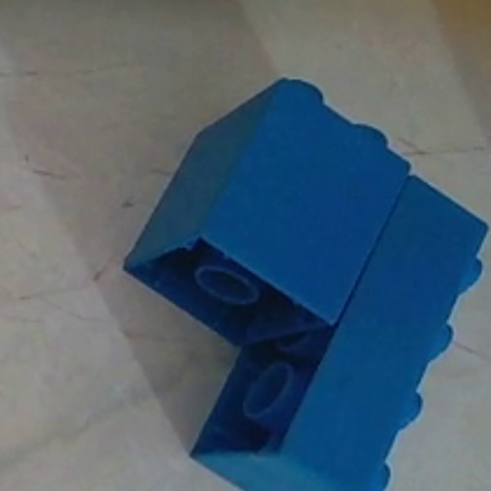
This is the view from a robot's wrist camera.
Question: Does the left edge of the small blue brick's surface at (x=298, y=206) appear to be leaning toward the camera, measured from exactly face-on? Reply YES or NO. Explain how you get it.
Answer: Normal (right, down, forward): x=0.53, y=-0.22, z=-0.82
Result: YES

